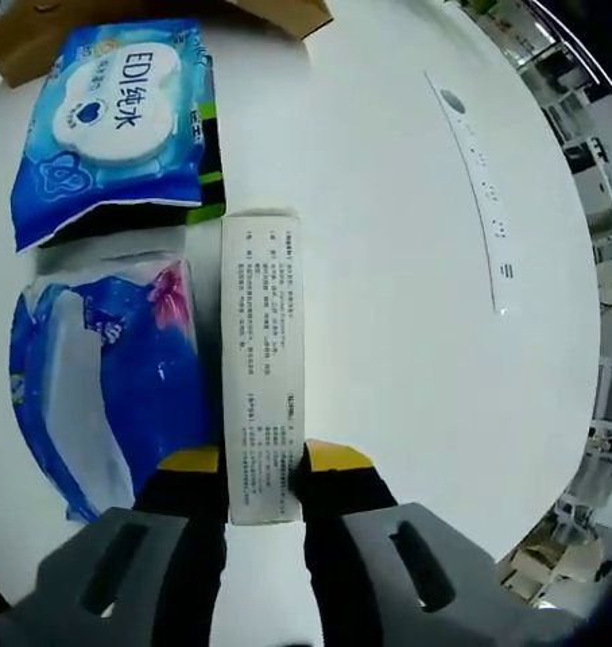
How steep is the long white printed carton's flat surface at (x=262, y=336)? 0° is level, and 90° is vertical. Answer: 7 degrees
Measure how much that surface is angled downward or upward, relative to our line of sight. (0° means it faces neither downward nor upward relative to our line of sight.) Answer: down by 3 degrees
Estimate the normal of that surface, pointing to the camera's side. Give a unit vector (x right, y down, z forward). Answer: [0.21, 0.02, -0.98]
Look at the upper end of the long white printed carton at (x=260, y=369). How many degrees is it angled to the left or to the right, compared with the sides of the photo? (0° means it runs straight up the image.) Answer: 0 degrees
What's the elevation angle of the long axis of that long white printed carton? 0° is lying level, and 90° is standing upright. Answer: 0 degrees
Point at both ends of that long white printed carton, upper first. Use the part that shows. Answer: (x=261, y=211) and (x=261, y=525)
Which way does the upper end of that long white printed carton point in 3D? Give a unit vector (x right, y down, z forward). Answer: [0.00, -1.00, 0.01]
